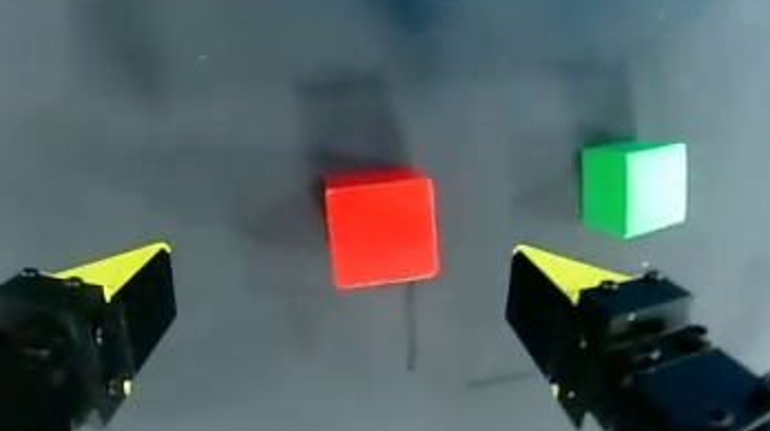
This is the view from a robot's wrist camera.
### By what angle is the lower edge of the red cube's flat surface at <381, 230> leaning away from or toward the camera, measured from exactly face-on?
14° away from the camera

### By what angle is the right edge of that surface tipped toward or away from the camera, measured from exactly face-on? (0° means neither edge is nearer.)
8° away from the camera

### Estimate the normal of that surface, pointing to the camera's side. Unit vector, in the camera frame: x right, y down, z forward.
[0.14, 0.20, -0.97]

